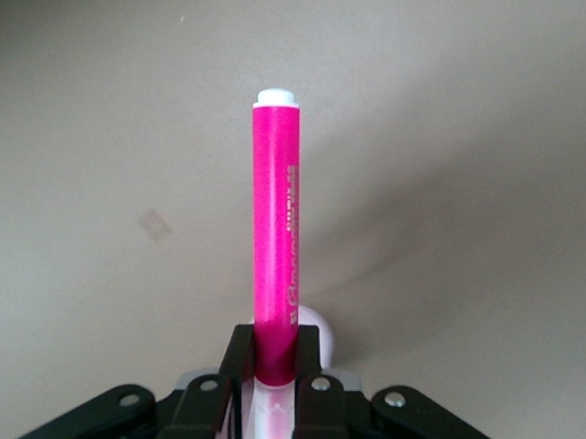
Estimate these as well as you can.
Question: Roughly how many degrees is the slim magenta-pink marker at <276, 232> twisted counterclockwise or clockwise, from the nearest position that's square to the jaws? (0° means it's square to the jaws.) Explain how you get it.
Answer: Ends: lower <277, 385>; upper <276, 89>
Axis, upper to lower (right, down, forward): (0.00, 0.98, 0.19)
Fingers: (0.02, -0.17, 0.99)
Result: 1 deg clockwise.

